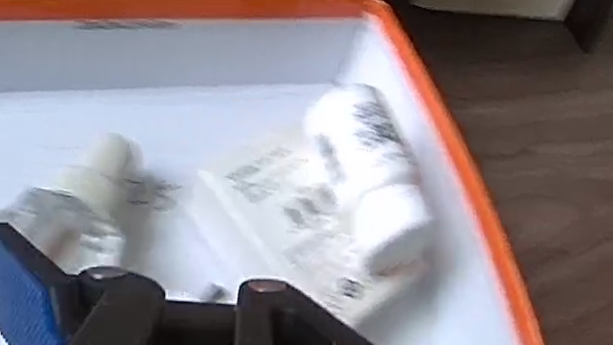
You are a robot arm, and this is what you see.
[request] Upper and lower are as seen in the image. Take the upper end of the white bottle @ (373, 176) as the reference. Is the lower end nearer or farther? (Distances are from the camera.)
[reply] nearer
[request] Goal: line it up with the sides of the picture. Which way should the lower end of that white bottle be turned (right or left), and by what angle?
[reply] turn it 21 degrees left
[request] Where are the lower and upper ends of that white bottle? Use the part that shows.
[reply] (404, 266) and (336, 87)
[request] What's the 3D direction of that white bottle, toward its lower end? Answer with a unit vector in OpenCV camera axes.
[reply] [0.34, 0.85, -0.40]
